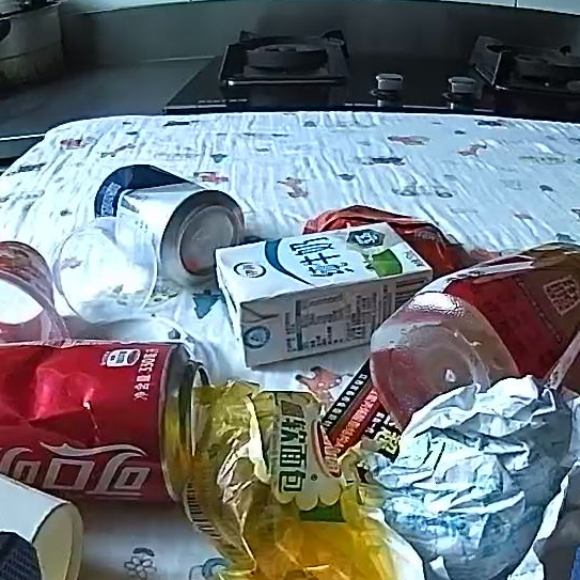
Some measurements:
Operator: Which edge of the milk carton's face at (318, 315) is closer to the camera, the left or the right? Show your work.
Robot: Normal (right, down, forward): (0.27, 0.45, -0.85)
Result: The left edge
